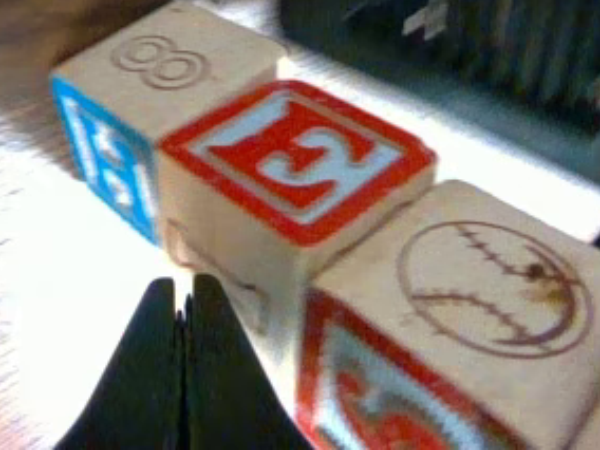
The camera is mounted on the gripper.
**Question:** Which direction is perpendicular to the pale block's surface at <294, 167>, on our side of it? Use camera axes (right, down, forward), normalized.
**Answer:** x=0.01, y=-0.66, z=-0.75

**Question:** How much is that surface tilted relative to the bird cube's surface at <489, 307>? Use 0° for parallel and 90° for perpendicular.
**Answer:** 1 deg

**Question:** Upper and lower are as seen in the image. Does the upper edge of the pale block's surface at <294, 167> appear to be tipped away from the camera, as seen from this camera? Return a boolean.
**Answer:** true

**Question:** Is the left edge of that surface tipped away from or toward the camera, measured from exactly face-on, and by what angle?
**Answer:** 0 deg

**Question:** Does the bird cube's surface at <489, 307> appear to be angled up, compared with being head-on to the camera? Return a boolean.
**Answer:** true

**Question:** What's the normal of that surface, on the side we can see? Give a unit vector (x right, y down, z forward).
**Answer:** x=0.02, y=-0.68, z=-0.73

